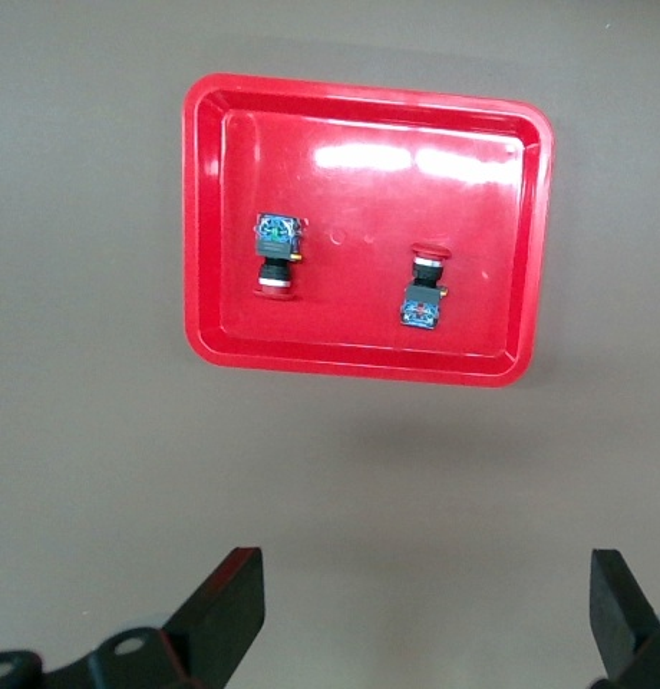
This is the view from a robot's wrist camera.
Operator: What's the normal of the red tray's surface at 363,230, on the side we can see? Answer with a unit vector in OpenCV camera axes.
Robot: (-0.20, 0.19, -0.96)
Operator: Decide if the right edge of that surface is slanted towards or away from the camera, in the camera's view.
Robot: Towards.
